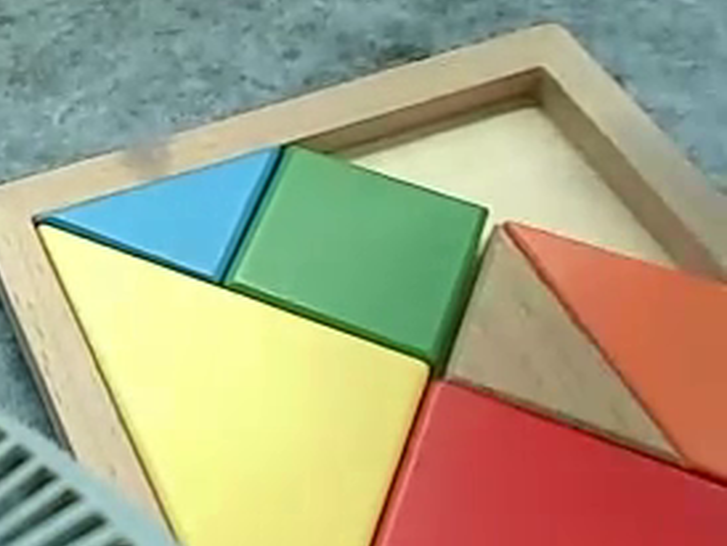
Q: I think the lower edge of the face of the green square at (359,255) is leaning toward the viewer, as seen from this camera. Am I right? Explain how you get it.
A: Normal (right, down, forward): (0.19, -0.57, -0.80)
Result: yes
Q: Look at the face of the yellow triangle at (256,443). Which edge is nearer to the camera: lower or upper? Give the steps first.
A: Normal (right, down, forward): (0.18, -0.57, -0.80)
Result: the lower edge
